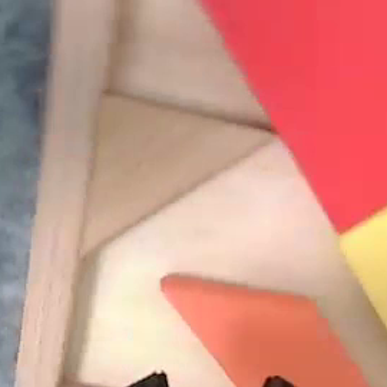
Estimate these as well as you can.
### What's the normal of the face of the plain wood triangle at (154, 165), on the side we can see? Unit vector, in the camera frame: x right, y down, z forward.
(0.02, 0.24, -0.97)

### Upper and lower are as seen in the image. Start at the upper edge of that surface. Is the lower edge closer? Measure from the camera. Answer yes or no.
no

